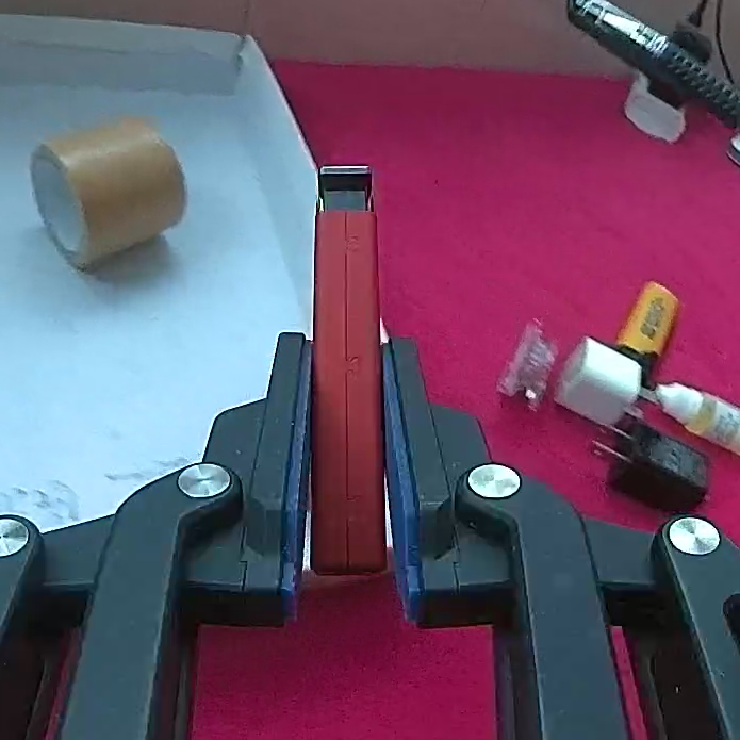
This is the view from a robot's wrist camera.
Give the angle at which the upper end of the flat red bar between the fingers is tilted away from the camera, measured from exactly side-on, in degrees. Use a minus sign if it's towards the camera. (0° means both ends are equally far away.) 25
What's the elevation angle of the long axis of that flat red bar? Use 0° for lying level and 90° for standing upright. 15°
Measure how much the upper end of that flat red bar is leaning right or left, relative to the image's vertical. Left by 1°
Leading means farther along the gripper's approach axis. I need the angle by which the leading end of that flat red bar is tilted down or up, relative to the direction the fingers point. Up by 38°
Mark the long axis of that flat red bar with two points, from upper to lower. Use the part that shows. x=343, y=166 and x=347, y=575
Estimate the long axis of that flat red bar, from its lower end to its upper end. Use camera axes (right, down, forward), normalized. x=-0.03, y=-0.93, z=0.38
